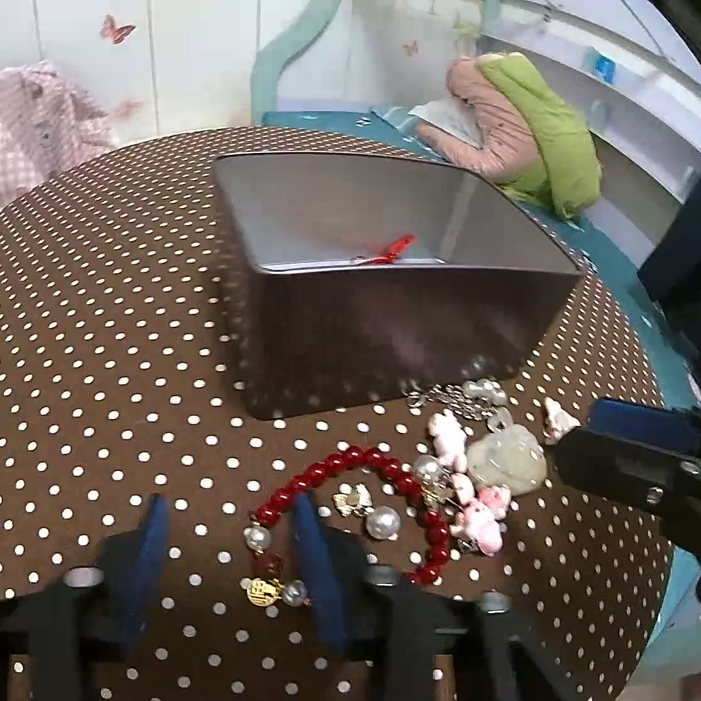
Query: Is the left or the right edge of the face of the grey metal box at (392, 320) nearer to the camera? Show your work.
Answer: Normal (right, down, forward): x=0.34, y=0.73, z=-0.59
Result: the left edge
